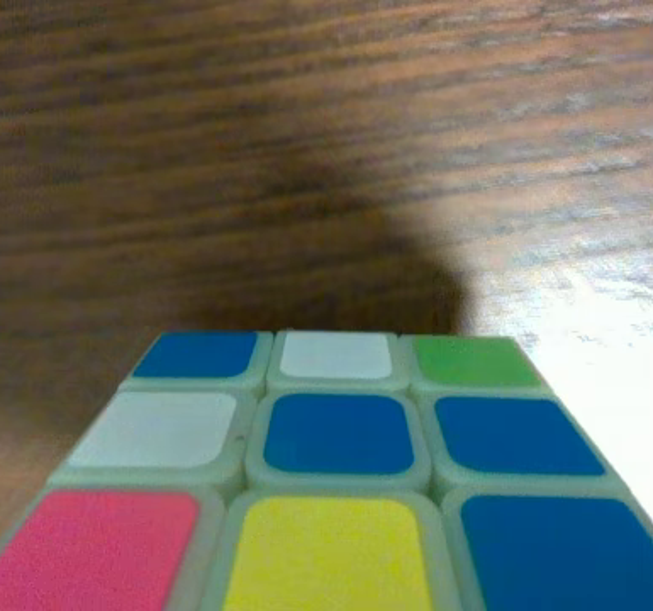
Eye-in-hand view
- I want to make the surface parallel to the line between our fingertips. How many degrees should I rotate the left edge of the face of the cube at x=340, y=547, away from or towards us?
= 0 degrees
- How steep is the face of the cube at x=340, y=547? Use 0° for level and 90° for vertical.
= 85 degrees
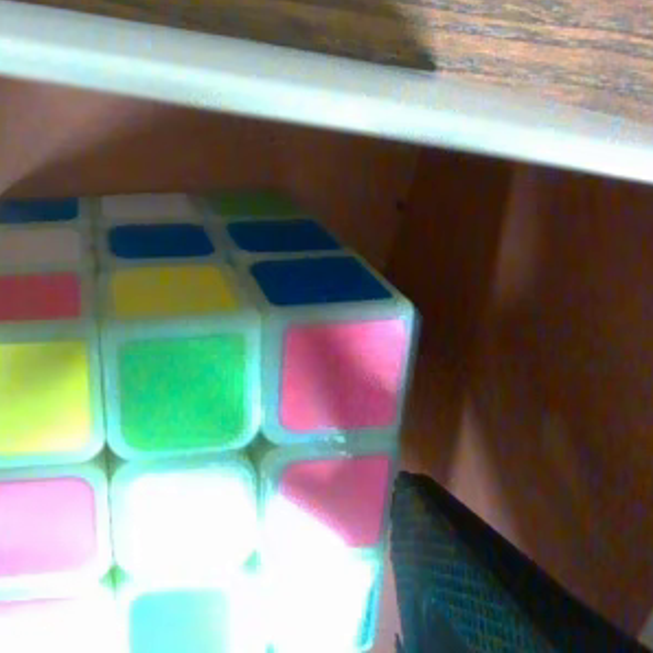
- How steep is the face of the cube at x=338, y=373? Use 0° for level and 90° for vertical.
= 7 degrees
